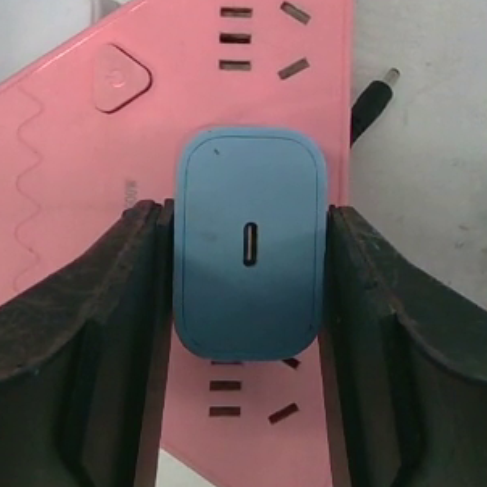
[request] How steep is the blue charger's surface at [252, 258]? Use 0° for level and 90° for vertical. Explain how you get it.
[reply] Normal (right, down, forward): [0.03, 0.15, -0.99]
Up: [-0.05, 0.16, -0.99]
Result: 5 degrees
